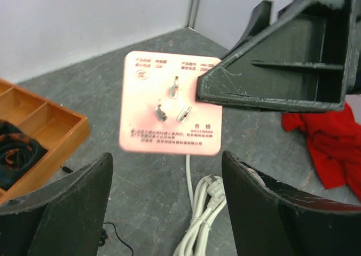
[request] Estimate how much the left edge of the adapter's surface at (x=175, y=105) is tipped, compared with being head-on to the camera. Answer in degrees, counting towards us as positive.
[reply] 5
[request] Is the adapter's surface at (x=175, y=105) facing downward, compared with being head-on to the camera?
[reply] No
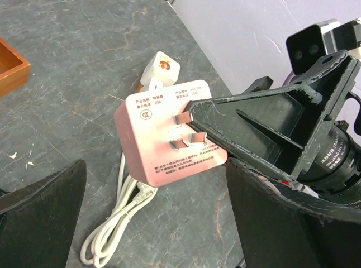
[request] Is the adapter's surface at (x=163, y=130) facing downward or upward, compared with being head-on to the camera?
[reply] Up
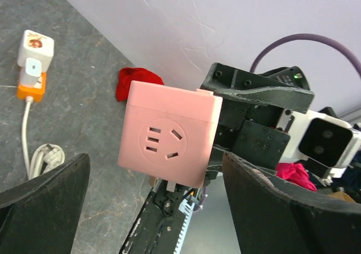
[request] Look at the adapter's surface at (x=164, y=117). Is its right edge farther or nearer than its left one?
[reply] Nearer
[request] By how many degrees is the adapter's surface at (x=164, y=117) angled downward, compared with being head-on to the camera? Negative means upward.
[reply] 4
